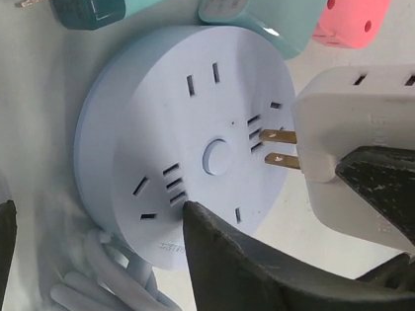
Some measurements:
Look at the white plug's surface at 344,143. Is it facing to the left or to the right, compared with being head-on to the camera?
to the left
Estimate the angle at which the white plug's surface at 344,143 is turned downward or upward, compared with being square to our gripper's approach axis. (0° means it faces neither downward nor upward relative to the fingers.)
1° upward
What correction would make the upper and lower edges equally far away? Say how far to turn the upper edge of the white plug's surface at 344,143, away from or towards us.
turn it 34° away from us
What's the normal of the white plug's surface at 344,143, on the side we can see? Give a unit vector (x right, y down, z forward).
x=-0.55, y=0.54, z=-0.64
